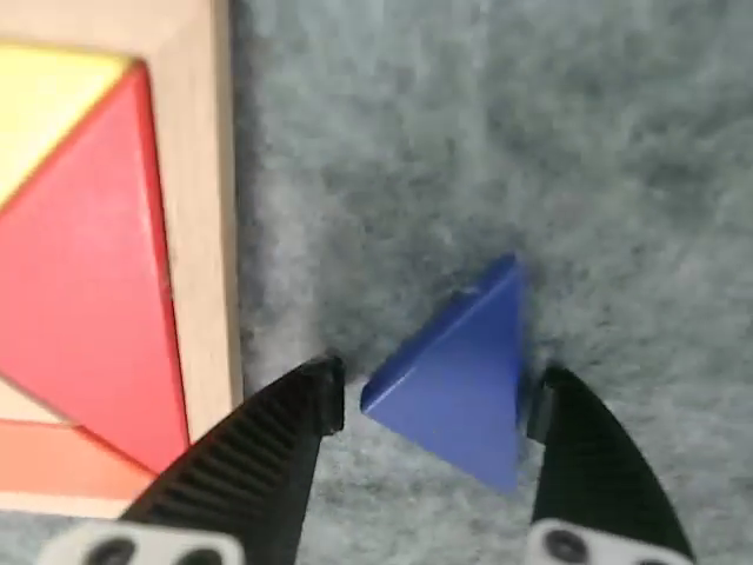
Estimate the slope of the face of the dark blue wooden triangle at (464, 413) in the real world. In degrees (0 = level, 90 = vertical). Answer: 4 degrees
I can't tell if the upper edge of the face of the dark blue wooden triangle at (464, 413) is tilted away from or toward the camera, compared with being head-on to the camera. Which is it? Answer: Toward
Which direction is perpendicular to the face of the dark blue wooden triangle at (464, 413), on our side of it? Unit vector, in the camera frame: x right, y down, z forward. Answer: [0.02, 0.57, -0.82]
